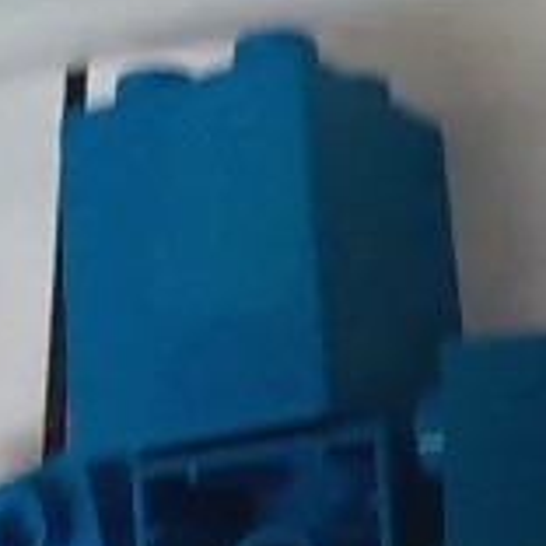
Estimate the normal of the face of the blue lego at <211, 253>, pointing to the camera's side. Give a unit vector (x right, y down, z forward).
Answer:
x=-0.55, y=-0.18, z=-0.81
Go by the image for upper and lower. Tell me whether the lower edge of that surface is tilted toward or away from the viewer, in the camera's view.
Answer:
toward
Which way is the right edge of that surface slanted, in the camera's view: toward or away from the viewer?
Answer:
toward
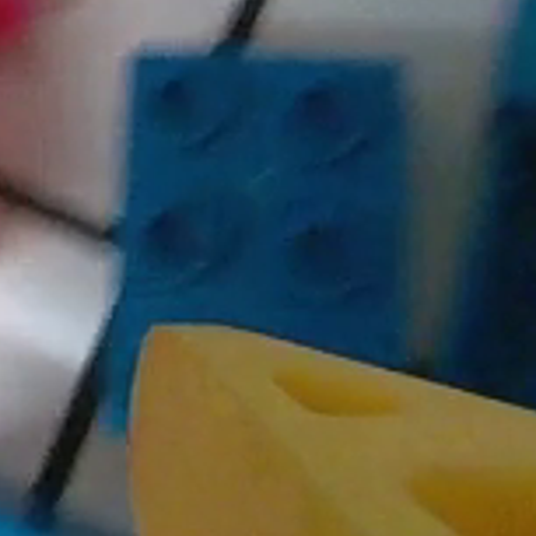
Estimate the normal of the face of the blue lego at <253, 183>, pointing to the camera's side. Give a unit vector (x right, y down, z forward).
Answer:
x=-0.07, y=-0.08, z=-0.99
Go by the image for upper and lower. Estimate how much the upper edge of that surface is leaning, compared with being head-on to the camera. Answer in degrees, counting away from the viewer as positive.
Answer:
7
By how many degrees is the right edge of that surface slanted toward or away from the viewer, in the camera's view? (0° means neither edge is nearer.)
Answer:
toward by 5°
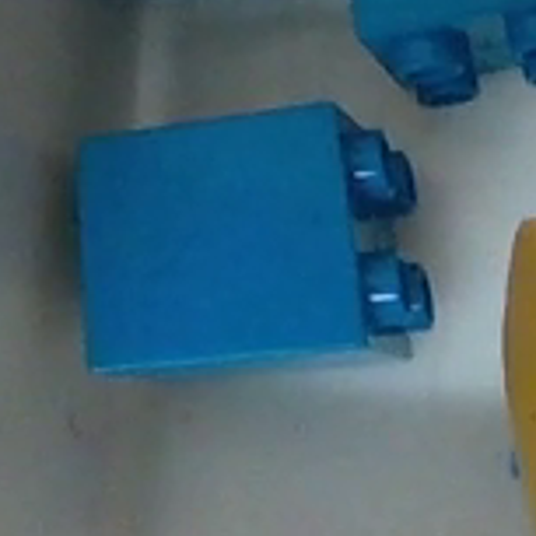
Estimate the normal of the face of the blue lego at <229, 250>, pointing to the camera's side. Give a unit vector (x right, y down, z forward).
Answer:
x=-0.29, y=-0.10, z=-0.95
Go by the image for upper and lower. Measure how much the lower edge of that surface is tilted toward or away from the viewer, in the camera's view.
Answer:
toward by 7°
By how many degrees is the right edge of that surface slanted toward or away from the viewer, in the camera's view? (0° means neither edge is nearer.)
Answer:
toward by 19°
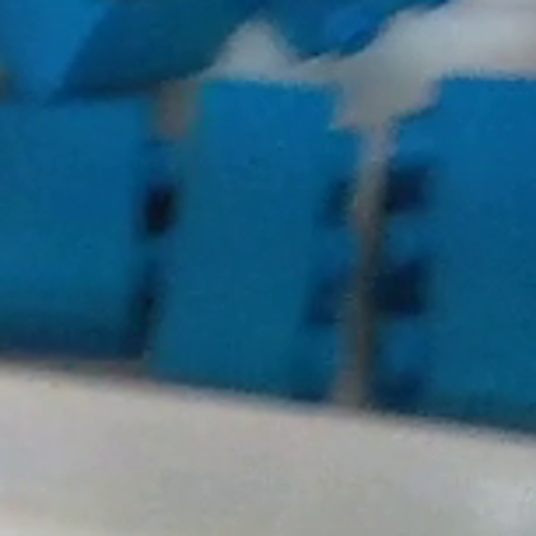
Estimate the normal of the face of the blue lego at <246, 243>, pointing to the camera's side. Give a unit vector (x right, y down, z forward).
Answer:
x=0.12, y=-0.39, z=-0.91
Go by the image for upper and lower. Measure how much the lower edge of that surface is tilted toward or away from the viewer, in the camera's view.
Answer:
toward by 24°
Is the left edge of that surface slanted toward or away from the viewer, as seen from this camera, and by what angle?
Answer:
toward by 7°
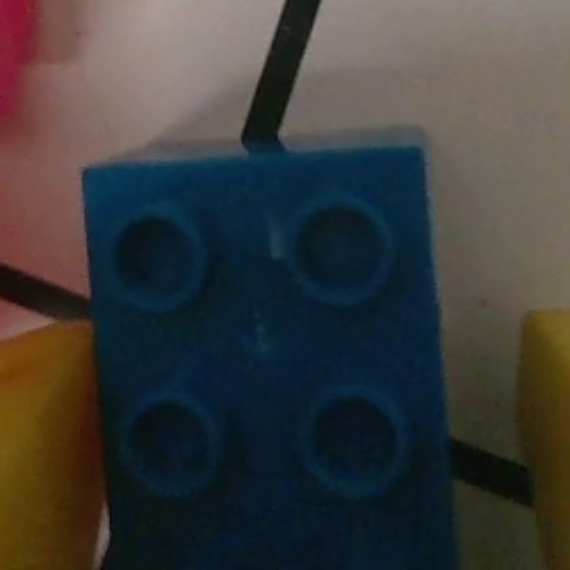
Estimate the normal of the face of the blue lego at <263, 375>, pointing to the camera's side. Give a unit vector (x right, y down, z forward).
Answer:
x=-0.09, y=0.24, z=-0.97
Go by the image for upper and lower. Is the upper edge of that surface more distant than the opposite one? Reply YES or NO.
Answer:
NO
